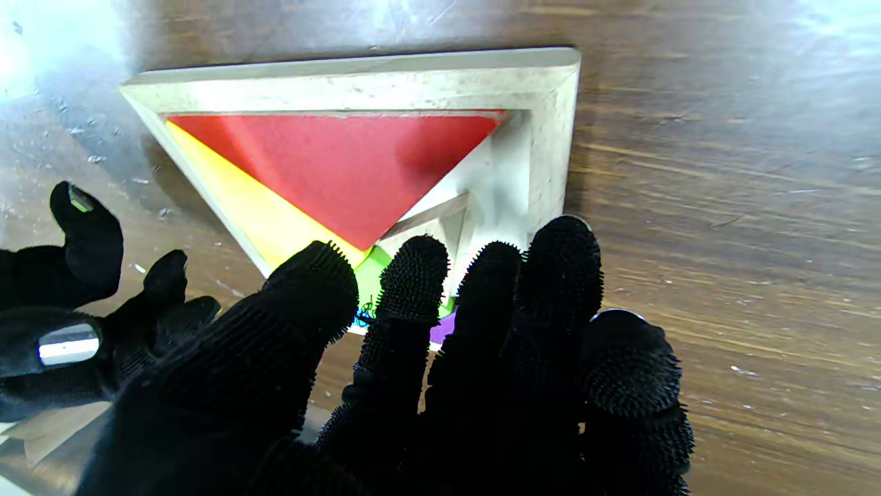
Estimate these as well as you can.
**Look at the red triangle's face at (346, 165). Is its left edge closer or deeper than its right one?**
Deeper.

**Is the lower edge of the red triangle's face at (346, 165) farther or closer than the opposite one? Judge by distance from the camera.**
Farther.

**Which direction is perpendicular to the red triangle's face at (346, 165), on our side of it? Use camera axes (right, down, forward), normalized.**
(-0.28, 0.72, -0.64)

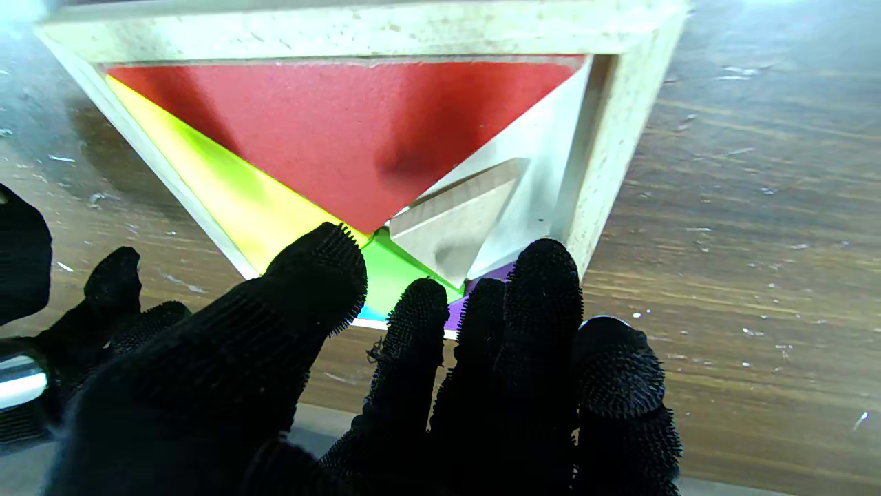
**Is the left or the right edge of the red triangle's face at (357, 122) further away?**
Left.

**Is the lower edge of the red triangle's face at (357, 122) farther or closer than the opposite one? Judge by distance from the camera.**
Farther.

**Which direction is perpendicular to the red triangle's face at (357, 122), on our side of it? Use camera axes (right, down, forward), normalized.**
(-0.15, 0.77, -0.62)

